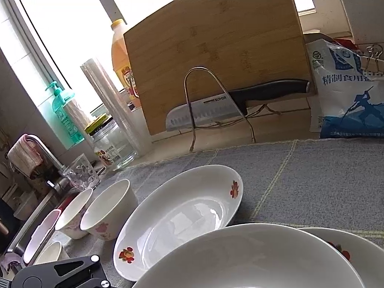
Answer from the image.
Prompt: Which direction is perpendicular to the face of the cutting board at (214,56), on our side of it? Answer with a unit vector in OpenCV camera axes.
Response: [-0.61, 0.26, -0.75]

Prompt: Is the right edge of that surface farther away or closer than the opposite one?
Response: Closer

